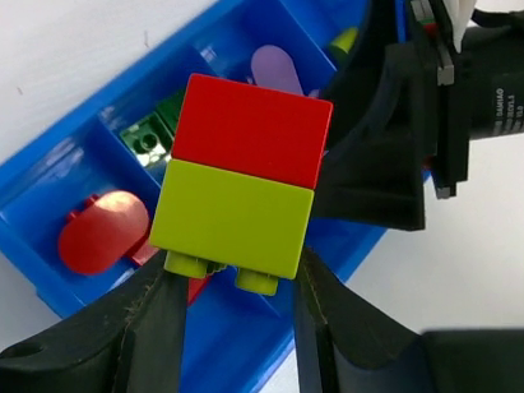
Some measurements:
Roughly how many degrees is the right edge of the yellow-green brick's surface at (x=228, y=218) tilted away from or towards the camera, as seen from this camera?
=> 9° towards.
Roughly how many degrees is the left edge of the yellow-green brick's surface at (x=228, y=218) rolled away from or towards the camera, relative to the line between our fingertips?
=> 5° away.
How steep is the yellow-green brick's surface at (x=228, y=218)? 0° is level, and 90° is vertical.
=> 30°.
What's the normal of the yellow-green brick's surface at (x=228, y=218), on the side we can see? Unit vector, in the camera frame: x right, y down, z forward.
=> x=-0.09, y=-0.02, z=-1.00
